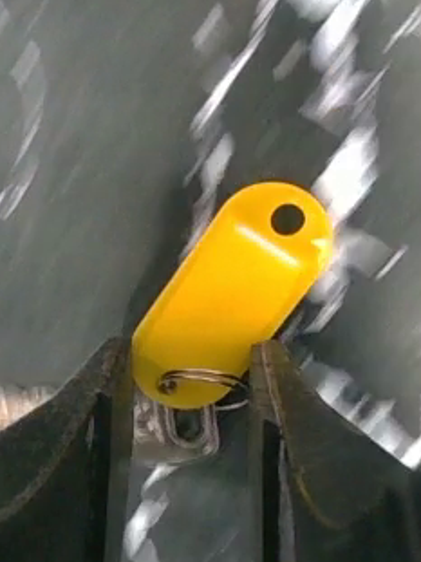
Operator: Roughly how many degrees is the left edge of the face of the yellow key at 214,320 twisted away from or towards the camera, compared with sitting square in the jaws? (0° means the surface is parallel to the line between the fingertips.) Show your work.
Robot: Normal (right, down, forward): x=-0.10, y=0.45, z=-0.89
Line between the fingertips: x=1.00, y=-0.01, z=-0.01
Result: Away from the camera by 5°
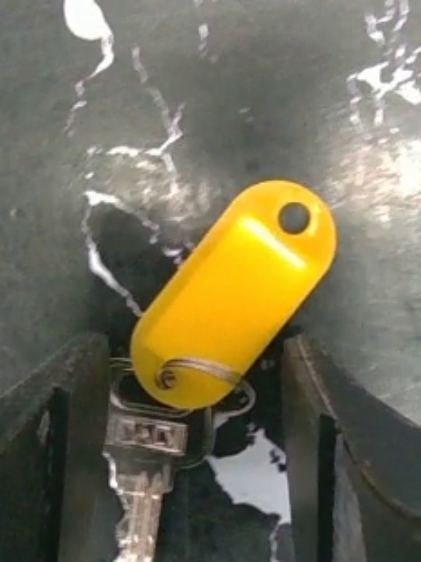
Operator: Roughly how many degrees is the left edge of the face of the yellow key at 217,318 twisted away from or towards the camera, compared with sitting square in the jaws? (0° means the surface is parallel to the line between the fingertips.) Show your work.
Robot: Normal (right, down, forward): x=-0.08, y=0.35, z=-0.93
Line between the fingertips: x=1.00, y=-0.01, z=-0.01
Result: Away from the camera by 4°
